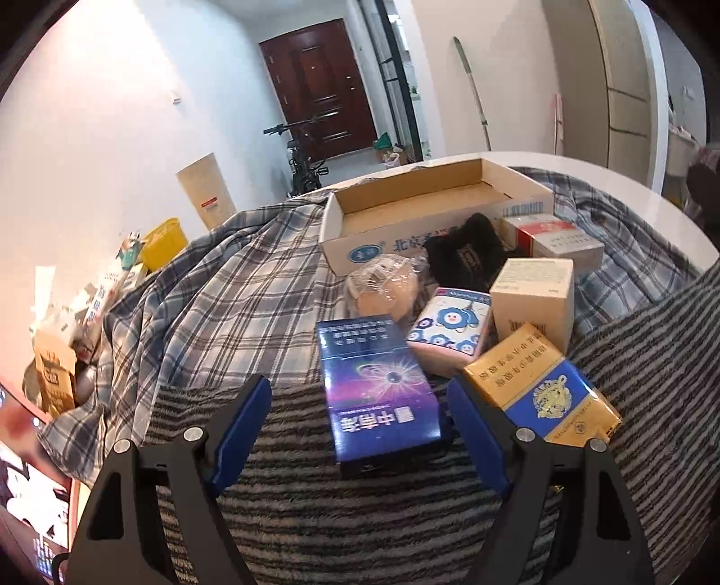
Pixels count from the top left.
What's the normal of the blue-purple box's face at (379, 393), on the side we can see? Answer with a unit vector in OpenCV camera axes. (-0.05, -0.85, -0.52)
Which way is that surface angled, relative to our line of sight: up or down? Up.
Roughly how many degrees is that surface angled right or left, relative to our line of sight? 0°.
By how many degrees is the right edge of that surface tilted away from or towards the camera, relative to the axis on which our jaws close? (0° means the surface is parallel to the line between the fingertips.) Towards by 4°.
